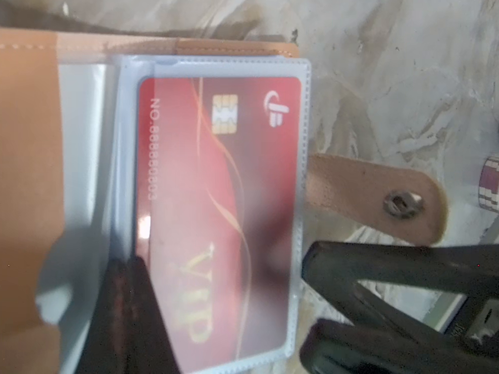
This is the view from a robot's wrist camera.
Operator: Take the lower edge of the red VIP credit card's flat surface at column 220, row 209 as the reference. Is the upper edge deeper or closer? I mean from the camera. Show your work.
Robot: Normal (right, down, forward): [0.67, 0.31, -0.68]
Result: closer
